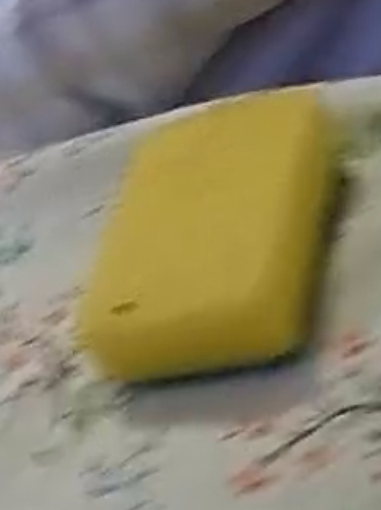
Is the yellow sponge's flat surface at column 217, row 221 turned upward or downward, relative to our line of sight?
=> Upward.
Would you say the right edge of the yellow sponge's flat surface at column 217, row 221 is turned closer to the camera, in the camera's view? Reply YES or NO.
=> YES
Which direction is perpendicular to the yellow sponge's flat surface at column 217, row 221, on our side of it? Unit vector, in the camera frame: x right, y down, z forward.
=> [-0.38, -0.67, -0.64]
